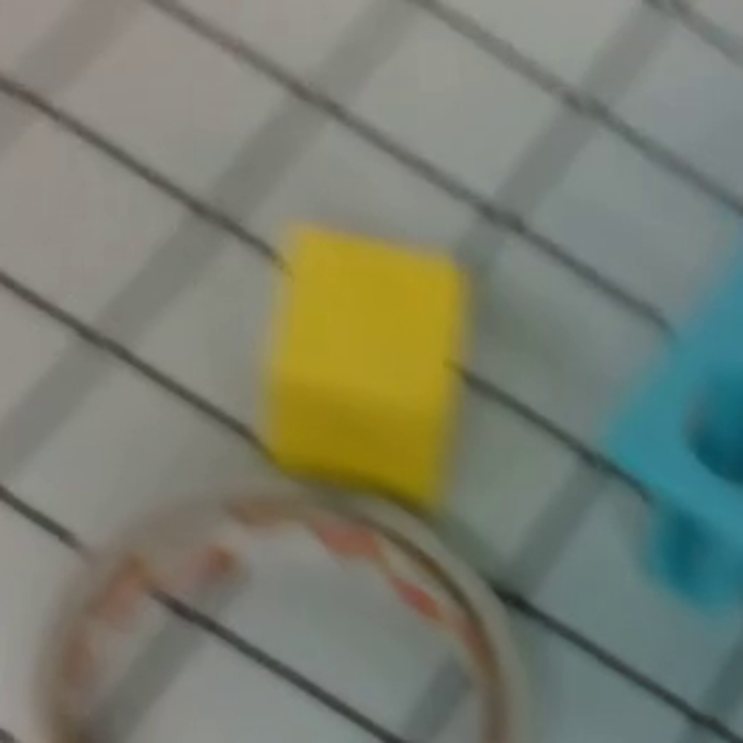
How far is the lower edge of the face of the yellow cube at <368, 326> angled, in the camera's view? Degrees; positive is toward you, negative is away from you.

35

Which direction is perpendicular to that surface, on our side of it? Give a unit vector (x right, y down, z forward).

x=0.05, y=-0.55, z=-0.83

